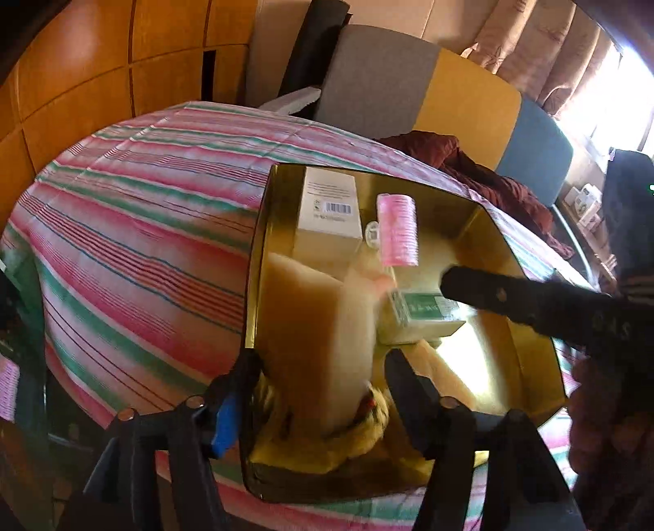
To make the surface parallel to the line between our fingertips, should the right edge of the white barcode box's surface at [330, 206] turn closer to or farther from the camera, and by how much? turn it closer to the camera by 9 degrees
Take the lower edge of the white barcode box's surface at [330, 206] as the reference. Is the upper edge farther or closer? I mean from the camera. farther
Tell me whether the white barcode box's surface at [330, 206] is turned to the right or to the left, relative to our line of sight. right
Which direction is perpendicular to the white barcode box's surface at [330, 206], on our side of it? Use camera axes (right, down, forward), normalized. x=0.19, y=-0.62, z=-0.76
